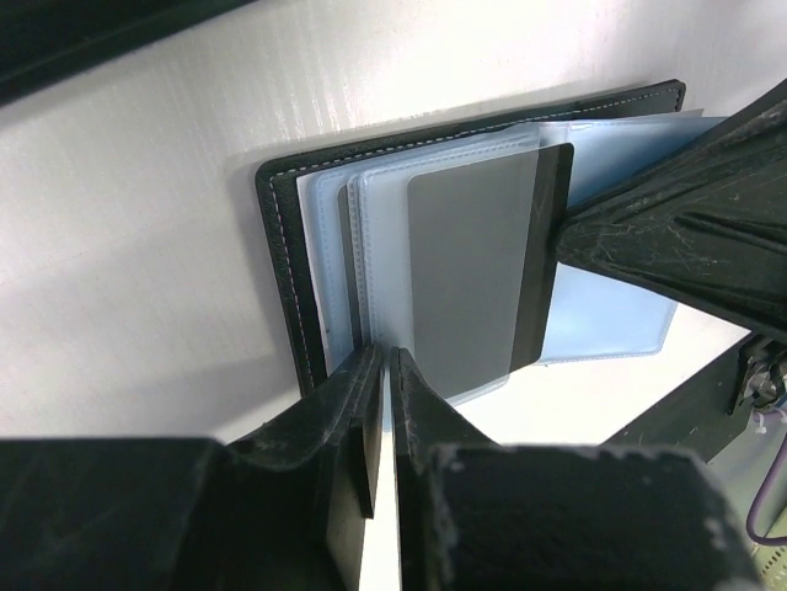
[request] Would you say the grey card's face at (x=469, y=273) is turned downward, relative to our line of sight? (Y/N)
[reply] Y
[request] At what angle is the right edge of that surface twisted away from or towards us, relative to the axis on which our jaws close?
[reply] away from us by 28 deg
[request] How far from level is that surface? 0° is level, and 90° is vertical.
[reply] 3 deg
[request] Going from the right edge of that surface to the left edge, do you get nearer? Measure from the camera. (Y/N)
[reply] Y
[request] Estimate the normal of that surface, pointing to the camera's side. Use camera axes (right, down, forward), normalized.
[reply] x=0.44, y=0.45, z=-0.78
